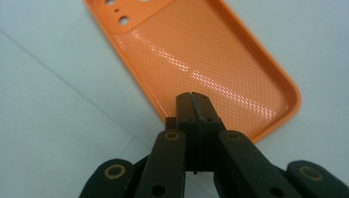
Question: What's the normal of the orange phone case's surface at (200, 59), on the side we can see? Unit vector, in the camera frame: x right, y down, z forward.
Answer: x=-0.11, y=-0.16, z=-0.98

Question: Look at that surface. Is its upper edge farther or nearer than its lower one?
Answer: farther

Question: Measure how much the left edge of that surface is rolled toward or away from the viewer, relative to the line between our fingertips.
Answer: away from the viewer by 7°

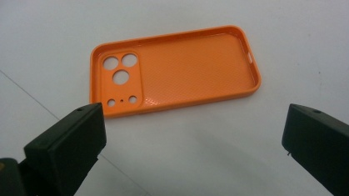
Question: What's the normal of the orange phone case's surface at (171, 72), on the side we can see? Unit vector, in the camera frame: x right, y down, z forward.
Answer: x=-0.06, y=-0.35, z=-0.93

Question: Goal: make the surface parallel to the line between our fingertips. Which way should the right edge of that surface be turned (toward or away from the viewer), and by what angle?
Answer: turn it away from the viewer by 3°

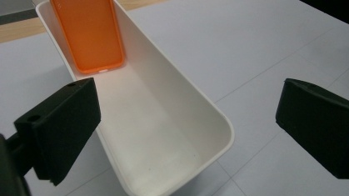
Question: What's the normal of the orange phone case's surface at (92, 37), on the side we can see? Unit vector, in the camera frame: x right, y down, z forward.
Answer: x=0.39, y=0.46, z=-0.80

